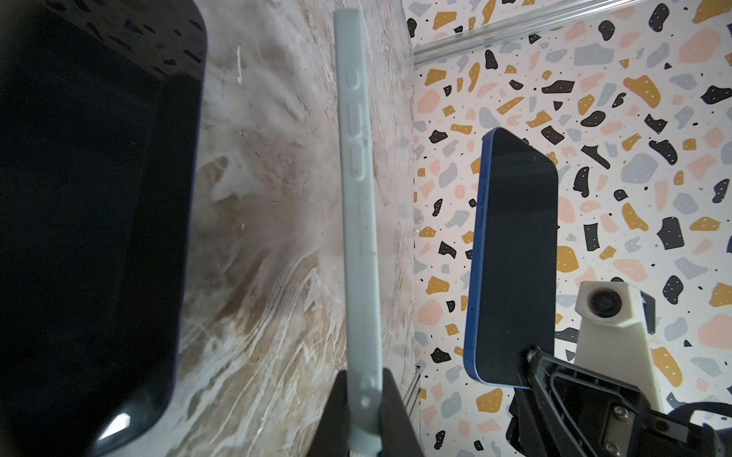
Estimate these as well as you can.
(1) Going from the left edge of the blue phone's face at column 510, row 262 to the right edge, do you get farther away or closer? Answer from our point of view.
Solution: farther away
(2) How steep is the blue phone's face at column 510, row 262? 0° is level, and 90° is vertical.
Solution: 45 degrees
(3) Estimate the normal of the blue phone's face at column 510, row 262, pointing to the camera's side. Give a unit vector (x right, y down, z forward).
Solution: (0.44, -0.14, -0.89)
